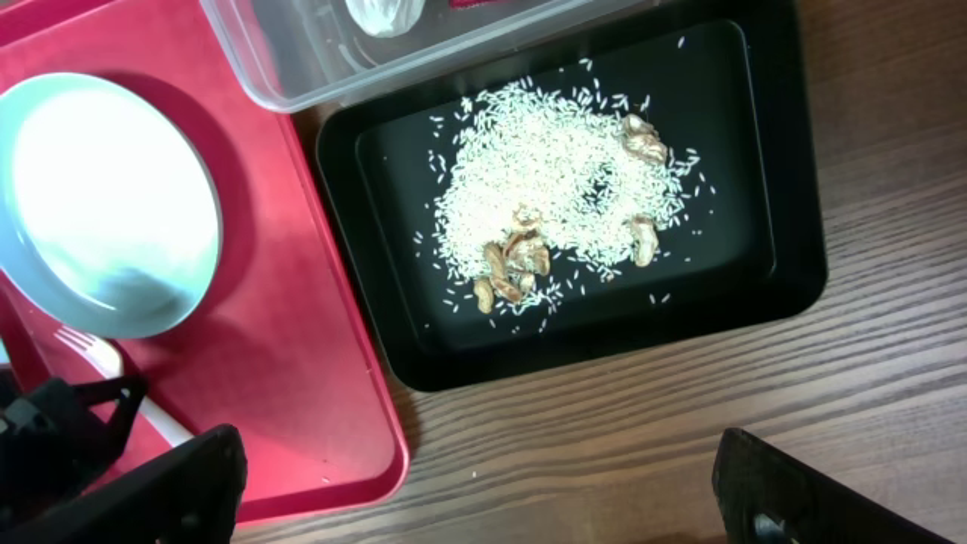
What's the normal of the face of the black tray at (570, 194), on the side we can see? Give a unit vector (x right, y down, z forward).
[-0.10, 0.26, -0.96]
